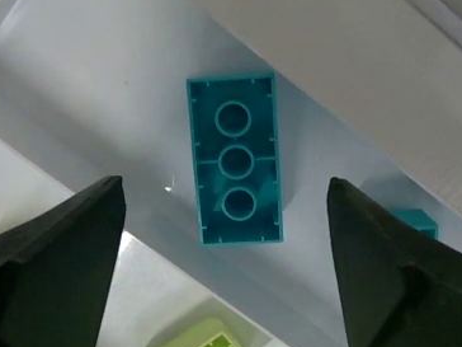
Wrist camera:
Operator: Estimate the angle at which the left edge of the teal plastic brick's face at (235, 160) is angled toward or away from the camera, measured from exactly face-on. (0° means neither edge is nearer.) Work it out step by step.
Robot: Normal (right, down, forward): [-0.01, 0.23, -0.97]
Result: 0°.
